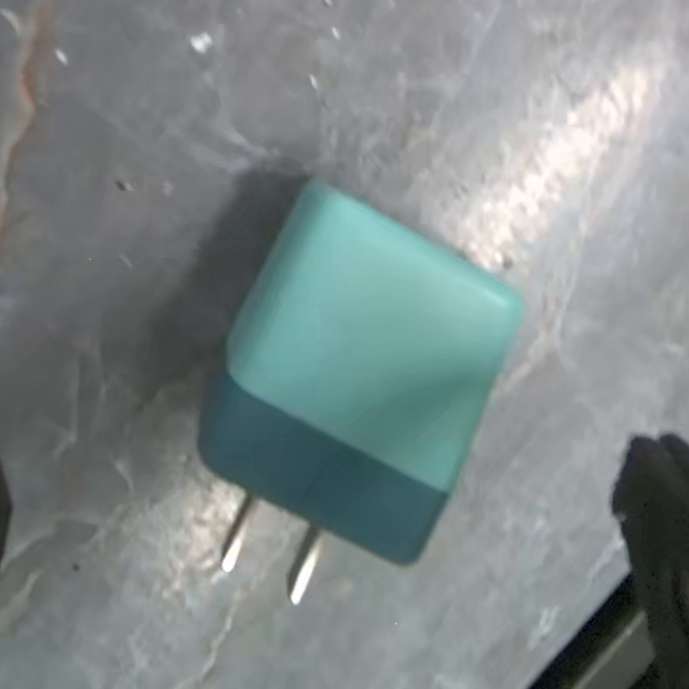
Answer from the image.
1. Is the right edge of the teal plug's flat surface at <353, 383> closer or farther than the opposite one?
farther
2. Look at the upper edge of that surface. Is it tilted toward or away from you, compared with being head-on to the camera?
toward me
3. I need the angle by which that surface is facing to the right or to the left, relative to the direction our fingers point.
8° to the right
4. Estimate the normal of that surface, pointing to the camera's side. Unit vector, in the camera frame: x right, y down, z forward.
[0.17, 0.27, -0.95]
